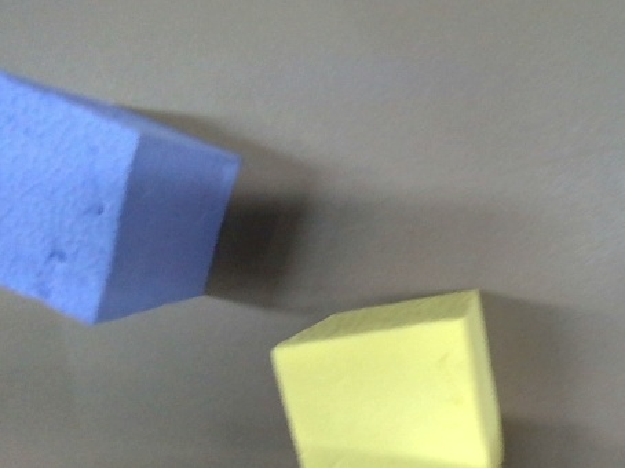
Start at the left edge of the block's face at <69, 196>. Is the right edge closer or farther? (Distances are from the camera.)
Closer
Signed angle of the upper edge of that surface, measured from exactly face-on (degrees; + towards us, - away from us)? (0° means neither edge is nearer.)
1
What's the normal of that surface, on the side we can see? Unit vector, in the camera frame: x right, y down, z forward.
(-0.34, 0.04, -0.94)
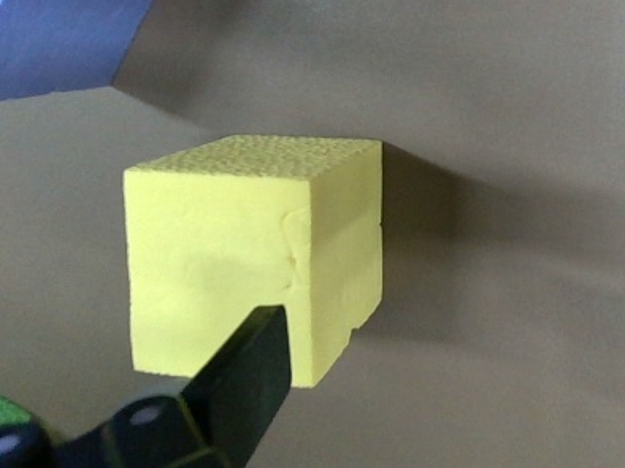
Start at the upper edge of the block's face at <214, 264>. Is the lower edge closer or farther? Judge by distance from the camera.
Farther
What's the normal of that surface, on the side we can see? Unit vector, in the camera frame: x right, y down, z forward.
(-0.42, 0.30, -0.86)
